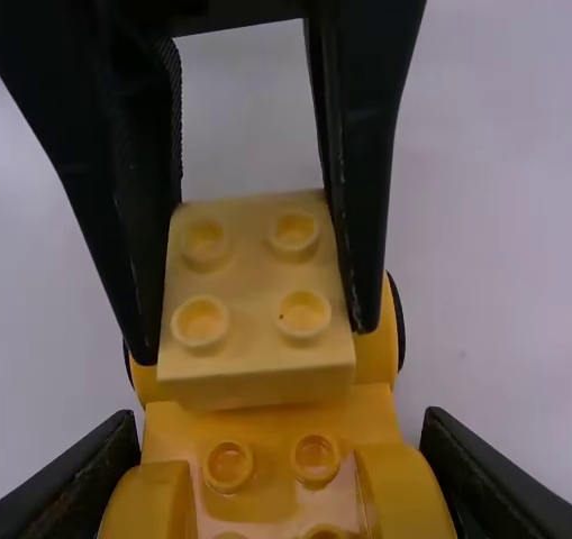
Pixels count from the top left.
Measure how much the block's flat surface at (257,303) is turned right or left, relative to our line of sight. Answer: Left by 6°
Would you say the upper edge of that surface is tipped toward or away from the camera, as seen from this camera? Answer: Away
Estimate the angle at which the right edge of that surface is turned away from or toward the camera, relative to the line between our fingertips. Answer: Toward by 3°
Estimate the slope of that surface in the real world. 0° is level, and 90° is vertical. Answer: 6°
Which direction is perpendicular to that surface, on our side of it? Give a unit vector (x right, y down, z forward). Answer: (-0.04, -0.49, -0.87)
